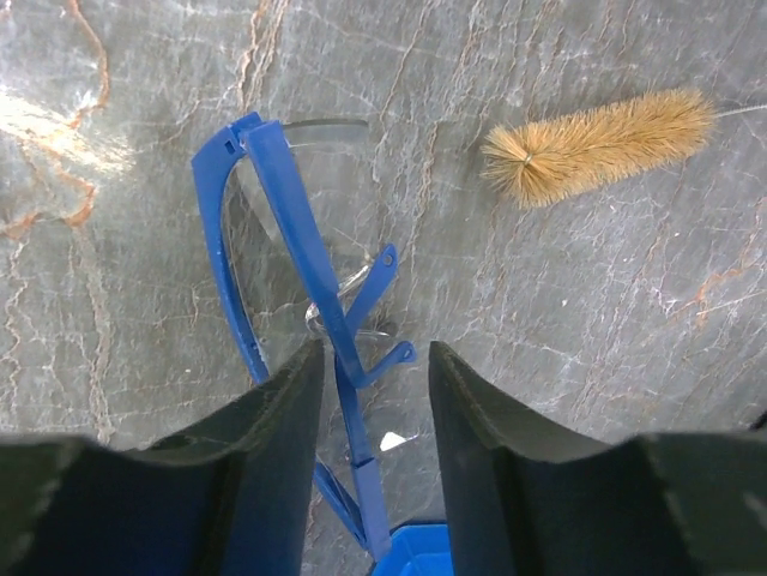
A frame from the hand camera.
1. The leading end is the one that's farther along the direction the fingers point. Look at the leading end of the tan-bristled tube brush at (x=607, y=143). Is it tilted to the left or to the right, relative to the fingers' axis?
Right
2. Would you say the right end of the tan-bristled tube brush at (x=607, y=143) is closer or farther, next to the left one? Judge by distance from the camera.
Farther
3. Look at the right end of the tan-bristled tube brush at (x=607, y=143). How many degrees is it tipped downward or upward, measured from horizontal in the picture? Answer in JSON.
{"direction": "up", "degrees": 18}
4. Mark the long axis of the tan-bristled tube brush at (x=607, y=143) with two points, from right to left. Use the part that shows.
(x=764, y=91) and (x=486, y=182)
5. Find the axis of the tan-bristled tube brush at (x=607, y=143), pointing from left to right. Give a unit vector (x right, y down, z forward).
[0.89, -0.34, 0.31]
